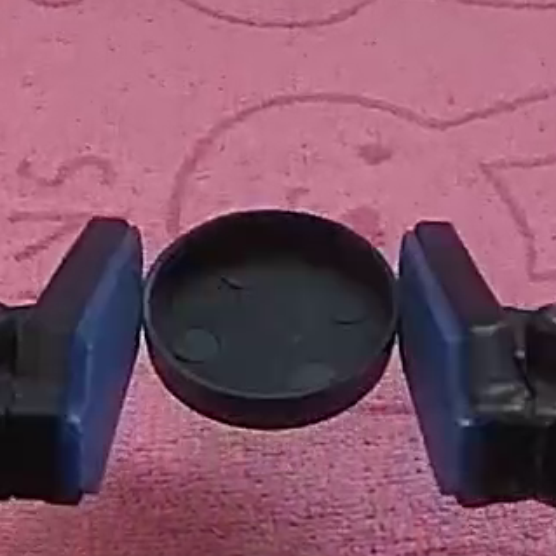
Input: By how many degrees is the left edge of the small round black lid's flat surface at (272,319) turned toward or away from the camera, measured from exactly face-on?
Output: 1 deg away
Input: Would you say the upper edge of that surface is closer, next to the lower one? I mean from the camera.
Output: No
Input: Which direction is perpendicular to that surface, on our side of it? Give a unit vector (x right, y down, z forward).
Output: (-0.01, -0.58, -0.81)
